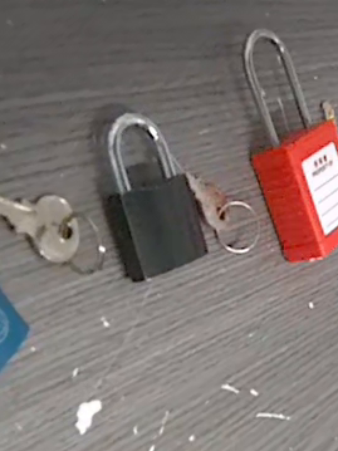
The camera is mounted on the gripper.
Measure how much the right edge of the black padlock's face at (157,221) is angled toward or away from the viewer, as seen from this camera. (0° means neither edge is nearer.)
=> Away by 41 degrees
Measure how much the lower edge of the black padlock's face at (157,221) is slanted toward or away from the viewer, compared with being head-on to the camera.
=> Toward by 14 degrees
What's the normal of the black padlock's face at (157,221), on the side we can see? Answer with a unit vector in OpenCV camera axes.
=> x=0.65, y=-0.19, z=-0.74
